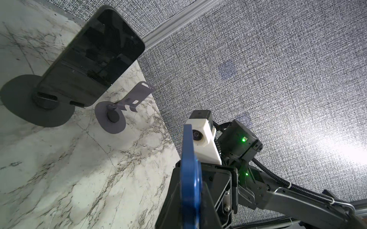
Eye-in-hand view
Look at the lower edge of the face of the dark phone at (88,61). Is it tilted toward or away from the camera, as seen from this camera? away from the camera
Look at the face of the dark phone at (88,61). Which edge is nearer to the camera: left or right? the left edge
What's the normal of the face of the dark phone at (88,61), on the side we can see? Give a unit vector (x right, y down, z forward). [0.52, 0.74, -0.42]
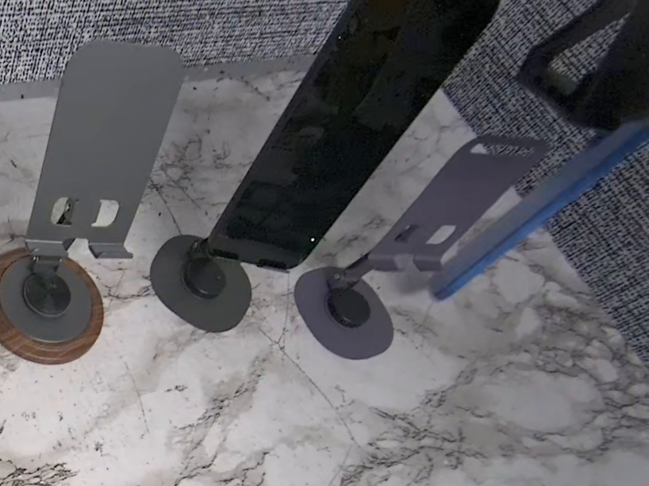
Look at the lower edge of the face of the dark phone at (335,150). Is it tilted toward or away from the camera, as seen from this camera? away from the camera
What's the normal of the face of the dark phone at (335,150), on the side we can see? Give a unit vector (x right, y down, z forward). [0.39, 0.57, -0.73]
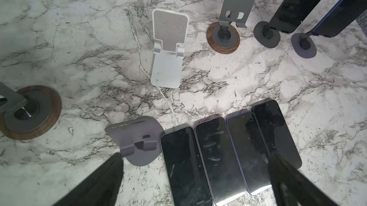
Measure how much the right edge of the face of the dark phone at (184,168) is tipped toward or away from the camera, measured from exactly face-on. away from the camera by 6°
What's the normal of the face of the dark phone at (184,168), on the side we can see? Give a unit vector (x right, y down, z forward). [0.09, -0.15, -0.99]
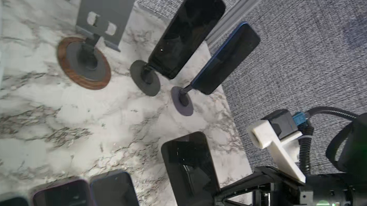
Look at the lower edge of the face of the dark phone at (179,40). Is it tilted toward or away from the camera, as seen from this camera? away from the camera
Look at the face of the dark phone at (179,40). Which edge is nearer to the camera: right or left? the left edge
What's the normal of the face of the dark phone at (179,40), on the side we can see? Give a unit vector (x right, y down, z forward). [0.30, 0.62, -0.72]
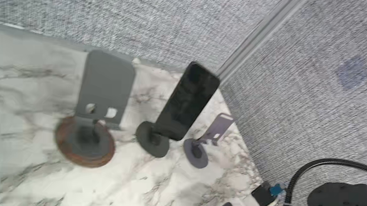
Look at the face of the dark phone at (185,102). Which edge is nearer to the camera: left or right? the left edge
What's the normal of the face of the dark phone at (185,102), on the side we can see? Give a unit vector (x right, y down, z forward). [0.28, 0.54, -0.80]
